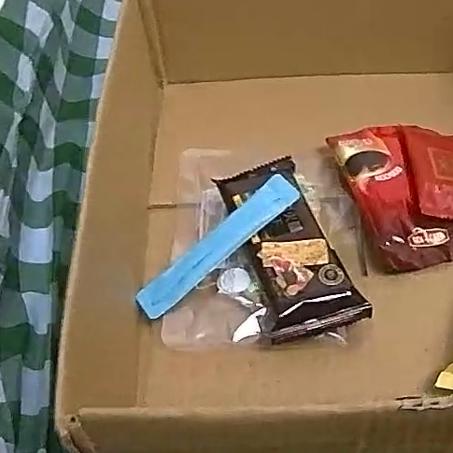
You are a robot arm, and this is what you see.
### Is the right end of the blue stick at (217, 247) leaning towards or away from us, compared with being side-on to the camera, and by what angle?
6° away from us

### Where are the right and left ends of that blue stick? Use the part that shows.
(292, 181) and (142, 313)

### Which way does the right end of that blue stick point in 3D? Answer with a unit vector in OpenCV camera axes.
(0.74, -0.66, 0.12)

